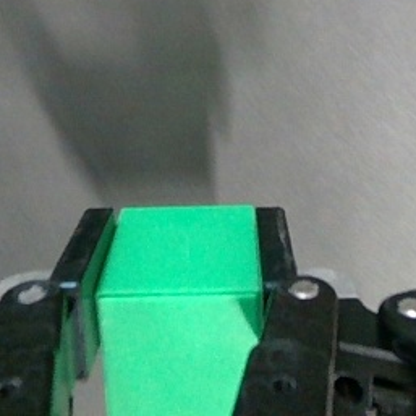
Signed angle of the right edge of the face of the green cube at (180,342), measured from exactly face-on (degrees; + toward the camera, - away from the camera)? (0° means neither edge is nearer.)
3
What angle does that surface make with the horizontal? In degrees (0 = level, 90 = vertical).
4 degrees
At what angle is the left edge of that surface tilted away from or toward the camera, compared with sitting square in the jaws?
Toward by 1 degree
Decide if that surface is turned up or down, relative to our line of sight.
Down
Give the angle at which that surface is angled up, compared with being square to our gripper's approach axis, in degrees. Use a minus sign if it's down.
-11
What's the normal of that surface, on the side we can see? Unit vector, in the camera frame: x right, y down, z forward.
[0.00, 0.52, -0.86]
